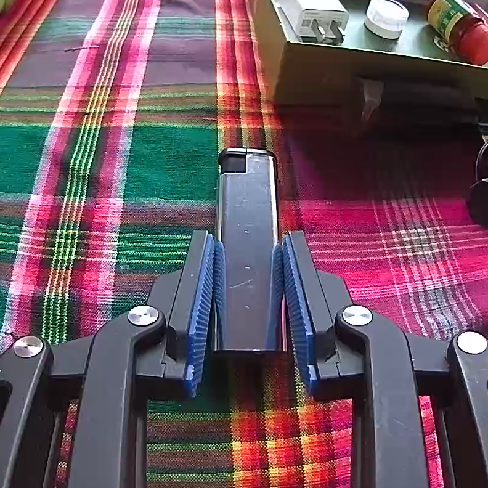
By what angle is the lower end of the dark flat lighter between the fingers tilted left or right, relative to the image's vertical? 2 degrees right
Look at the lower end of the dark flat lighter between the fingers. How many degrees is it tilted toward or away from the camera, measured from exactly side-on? 29 degrees toward
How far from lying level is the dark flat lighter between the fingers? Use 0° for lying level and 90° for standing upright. 3 degrees
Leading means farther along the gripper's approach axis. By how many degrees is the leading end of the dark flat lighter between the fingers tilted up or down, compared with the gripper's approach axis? 32 degrees up
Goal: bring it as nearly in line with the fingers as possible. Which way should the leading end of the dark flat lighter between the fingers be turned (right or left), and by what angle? Turn it 2 degrees right
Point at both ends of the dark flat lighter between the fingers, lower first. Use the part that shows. (x=251, y=353) and (x=243, y=147)
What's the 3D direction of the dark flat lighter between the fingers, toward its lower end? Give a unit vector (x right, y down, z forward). (0.03, 0.88, -0.47)
